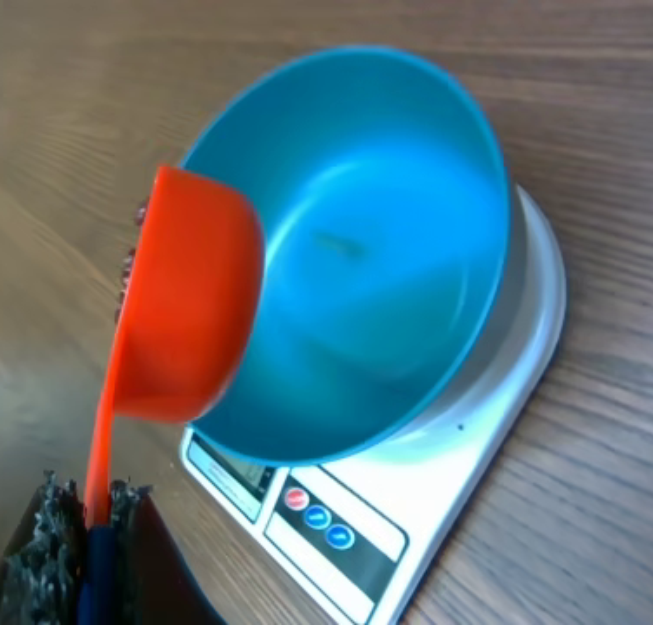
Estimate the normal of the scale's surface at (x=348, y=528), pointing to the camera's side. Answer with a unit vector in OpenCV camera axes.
(-0.58, -0.11, -0.81)
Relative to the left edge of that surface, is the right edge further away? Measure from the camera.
no
